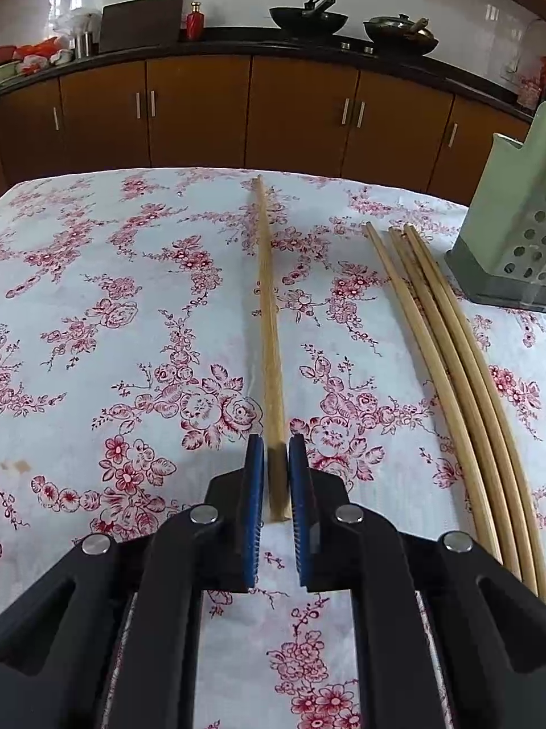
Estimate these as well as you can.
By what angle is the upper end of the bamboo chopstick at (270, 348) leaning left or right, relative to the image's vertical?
left by 3°

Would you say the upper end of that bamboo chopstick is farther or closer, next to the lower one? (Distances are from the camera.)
farther

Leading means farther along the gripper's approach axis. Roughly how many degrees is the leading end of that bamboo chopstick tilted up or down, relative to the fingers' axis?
up by 35°

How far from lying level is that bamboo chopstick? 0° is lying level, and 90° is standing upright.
2°

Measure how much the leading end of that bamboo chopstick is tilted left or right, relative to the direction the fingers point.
left by 4°

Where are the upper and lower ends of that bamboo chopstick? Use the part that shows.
(260, 176) and (281, 520)

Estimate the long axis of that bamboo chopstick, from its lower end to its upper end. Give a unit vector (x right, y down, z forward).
[-0.05, -0.78, 0.63]

